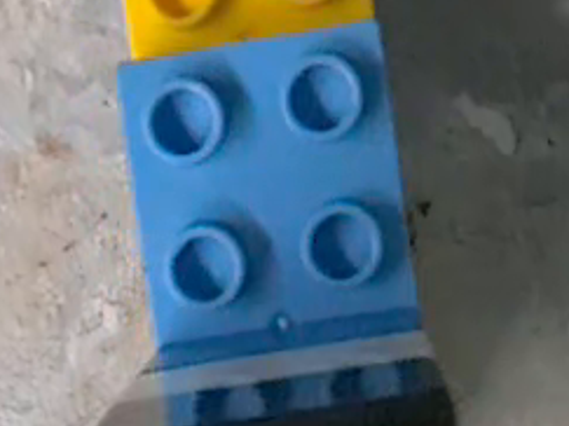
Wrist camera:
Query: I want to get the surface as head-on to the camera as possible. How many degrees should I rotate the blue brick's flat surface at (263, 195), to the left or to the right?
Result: Turn it right by 2 degrees.
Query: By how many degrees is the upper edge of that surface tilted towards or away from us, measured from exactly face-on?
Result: Towards by 2 degrees.
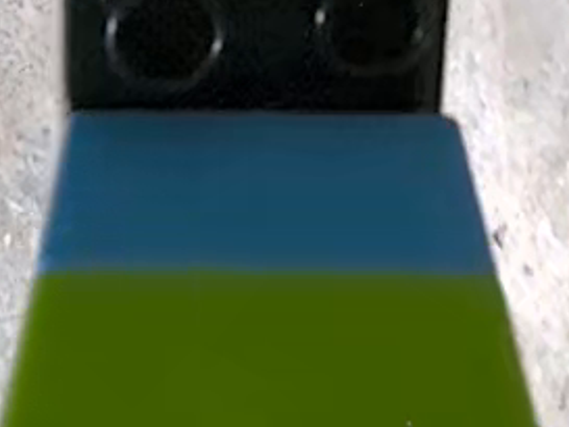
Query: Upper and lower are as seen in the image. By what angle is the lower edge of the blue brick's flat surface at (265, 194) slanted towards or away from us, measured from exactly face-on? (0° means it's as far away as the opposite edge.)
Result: Towards by 57 degrees.
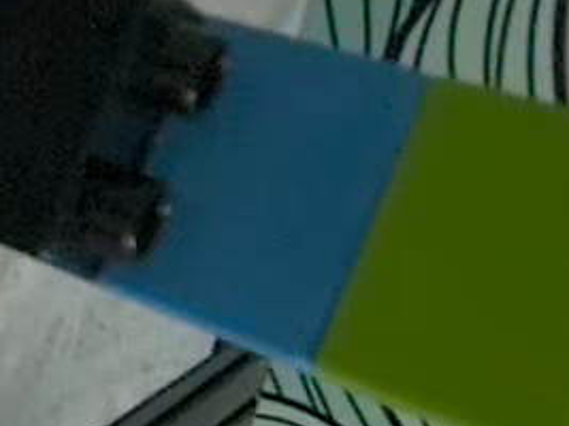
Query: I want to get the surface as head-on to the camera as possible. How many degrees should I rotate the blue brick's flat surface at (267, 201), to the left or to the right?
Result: Turn it left by 3 degrees.
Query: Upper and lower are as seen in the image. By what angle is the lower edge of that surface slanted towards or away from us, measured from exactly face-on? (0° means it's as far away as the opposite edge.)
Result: Towards by 8 degrees.
